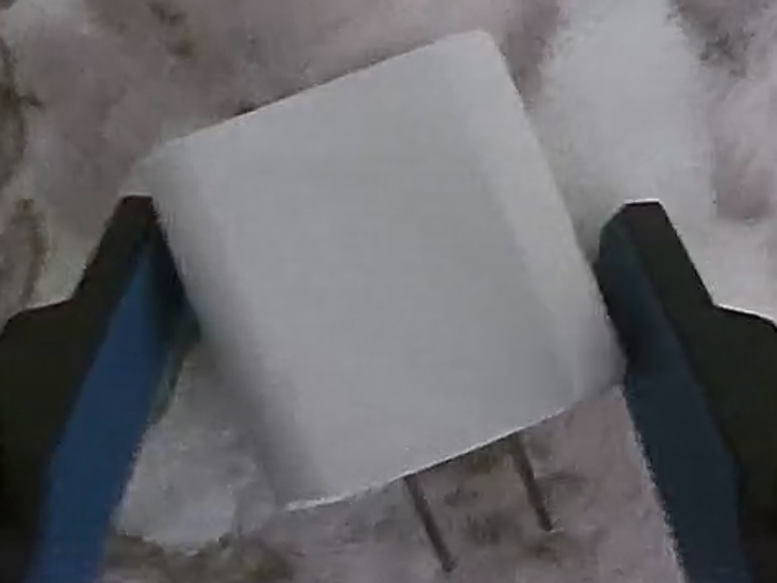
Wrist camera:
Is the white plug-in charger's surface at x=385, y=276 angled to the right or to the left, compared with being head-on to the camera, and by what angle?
1 degree right
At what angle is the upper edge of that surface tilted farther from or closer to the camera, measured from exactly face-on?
0 degrees
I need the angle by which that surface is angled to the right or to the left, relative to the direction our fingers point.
0 degrees
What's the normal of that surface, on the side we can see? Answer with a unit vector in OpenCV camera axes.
[0.02, 0.01, -1.00]
